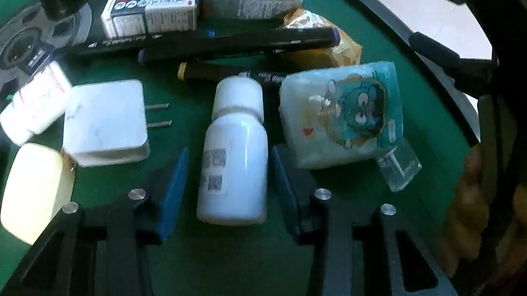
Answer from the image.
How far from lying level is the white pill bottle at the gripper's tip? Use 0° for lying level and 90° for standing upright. 1°
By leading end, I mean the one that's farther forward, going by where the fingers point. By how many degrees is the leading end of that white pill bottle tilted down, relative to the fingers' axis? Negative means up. -39
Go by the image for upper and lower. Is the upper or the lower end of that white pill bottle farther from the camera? upper
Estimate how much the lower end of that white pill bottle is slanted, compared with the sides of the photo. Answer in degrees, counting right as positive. -7
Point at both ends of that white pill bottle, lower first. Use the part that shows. x=226, y=225 and x=243, y=76
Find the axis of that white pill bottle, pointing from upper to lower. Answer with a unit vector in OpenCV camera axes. [-0.05, 0.92, -0.39]
